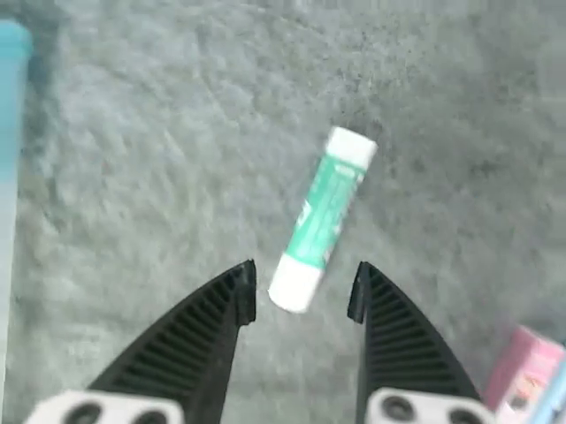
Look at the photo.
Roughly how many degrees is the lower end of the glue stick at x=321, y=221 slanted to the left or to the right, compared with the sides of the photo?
Left by 23°.
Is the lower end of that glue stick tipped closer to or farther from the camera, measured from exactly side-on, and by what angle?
Farther by 8°.
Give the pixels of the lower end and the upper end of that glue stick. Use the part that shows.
x=284, y=309 and x=358, y=134
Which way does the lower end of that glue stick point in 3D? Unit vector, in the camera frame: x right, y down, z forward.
(-0.37, 0.92, 0.14)
